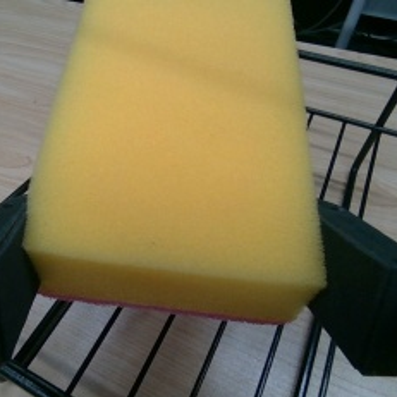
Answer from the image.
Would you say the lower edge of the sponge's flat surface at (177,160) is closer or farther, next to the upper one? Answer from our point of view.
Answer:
Closer
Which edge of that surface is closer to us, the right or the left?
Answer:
Left
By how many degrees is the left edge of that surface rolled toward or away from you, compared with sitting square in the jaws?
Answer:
Toward by 2°
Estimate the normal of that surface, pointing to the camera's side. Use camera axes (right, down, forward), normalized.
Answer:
[0.20, -0.44, -0.87]
